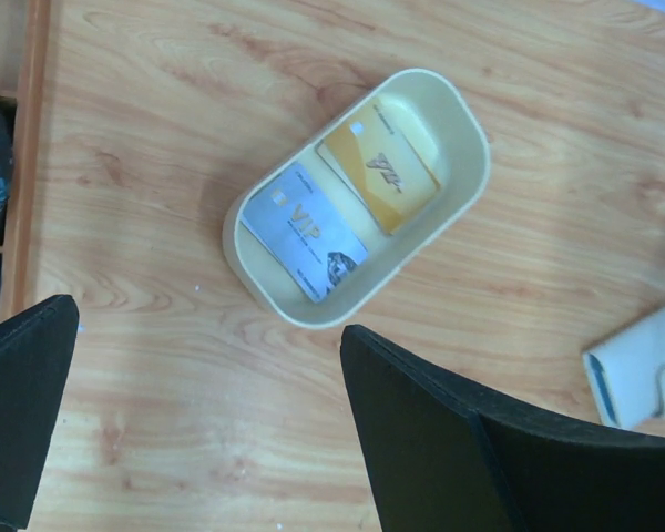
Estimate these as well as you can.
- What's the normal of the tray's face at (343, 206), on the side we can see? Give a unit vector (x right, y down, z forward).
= [0.45, 0.02, -0.89]
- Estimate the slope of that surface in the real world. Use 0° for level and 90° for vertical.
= 0 deg
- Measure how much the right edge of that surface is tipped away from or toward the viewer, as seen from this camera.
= 28 deg away
